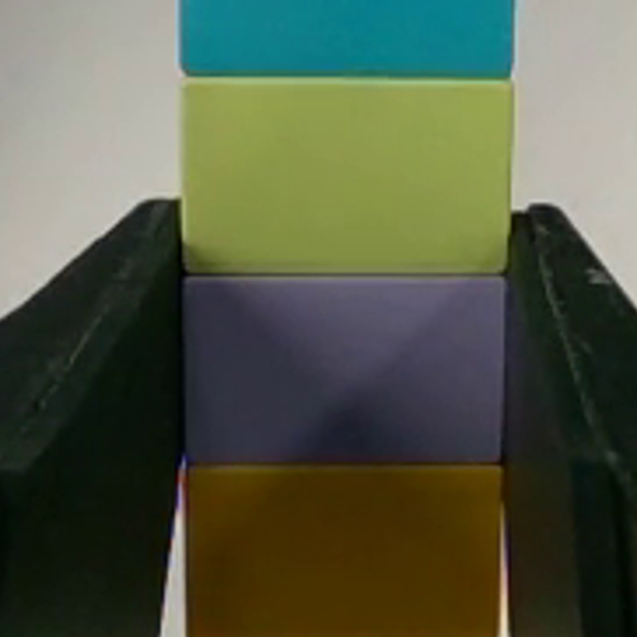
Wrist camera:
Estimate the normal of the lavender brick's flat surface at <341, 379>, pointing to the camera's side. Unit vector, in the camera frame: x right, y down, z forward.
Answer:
[-0.04, 0.28, -0.96]
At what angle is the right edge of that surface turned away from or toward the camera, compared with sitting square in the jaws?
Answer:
away by 1 degree
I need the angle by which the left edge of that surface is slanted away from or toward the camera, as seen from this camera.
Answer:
away by 1 degree
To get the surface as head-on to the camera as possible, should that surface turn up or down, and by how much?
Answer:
turn it up by 18 degrees
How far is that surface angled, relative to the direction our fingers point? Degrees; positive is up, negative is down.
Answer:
44
